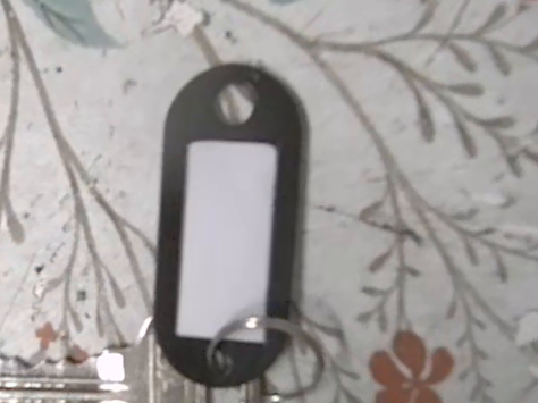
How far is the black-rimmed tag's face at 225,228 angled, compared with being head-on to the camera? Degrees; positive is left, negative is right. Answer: -1
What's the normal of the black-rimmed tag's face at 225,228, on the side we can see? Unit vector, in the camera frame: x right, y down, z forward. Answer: x=0.07, y=-0.02, z=-1.00
